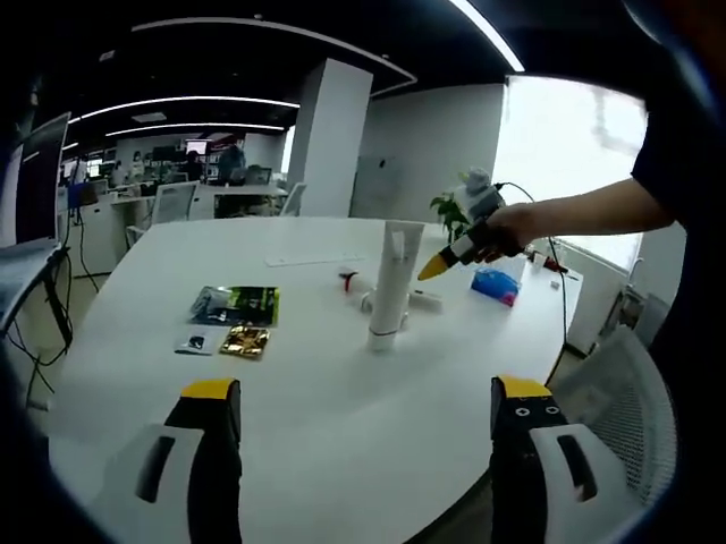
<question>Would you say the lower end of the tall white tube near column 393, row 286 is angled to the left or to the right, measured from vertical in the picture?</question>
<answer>left</answer>
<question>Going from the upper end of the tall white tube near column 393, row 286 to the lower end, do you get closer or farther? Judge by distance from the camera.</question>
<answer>farther</answer>
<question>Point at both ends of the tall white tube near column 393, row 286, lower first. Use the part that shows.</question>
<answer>column 379, row 351 and column 406, row 220</answer>
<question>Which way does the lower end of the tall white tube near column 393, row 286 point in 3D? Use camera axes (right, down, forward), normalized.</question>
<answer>(-0.13, 0.92, 0.36)</answer>
